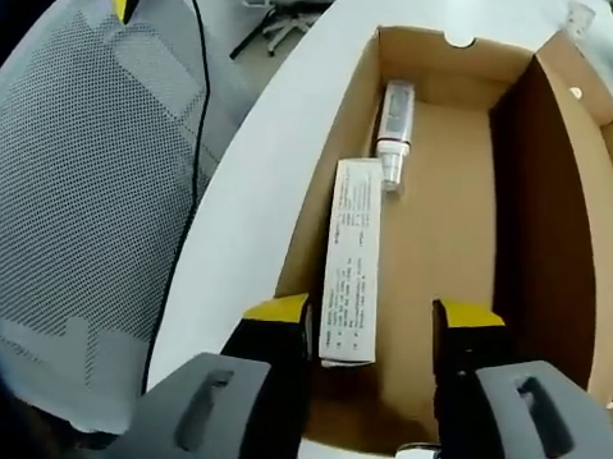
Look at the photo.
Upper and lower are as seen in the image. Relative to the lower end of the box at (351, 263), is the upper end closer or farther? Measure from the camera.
Farther.
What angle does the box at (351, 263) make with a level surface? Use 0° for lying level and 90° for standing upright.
0°.
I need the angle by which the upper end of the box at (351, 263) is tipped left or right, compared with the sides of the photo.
Right by 3°.
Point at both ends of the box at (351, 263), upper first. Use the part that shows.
(358, 157) and (347, 367)
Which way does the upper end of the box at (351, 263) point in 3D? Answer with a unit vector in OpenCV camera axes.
(0.13, -0.94, 0.33)
